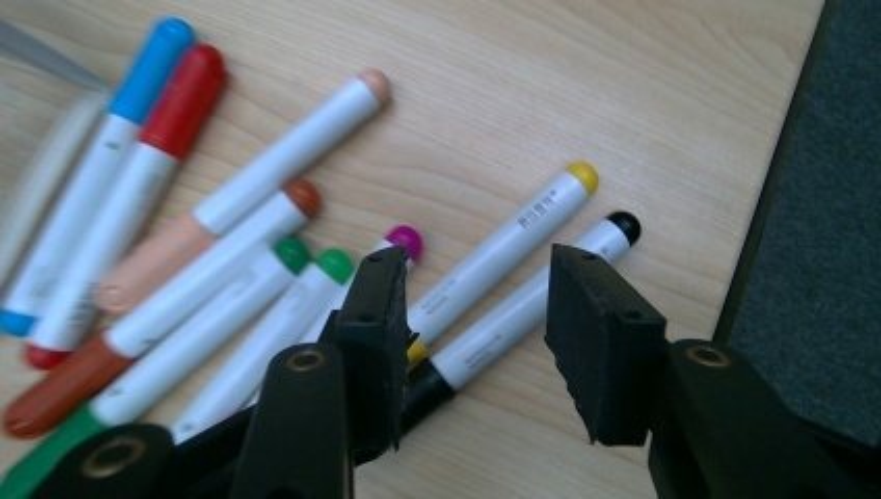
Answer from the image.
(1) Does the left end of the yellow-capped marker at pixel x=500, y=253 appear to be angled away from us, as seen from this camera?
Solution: no
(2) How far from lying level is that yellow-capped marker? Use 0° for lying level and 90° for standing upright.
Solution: 1°
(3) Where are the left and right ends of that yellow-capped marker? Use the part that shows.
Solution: x=411, y=333 and x=594, y=168
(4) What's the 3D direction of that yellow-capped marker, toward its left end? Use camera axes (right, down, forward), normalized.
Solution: x=-0.74, y=0.66, z=-0.10
